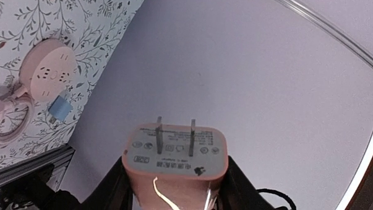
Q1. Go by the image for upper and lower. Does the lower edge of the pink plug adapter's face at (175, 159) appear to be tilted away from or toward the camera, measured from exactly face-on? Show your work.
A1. Normal (right, down, forward): [0.11, -0.59, -0.80]
Result: toward

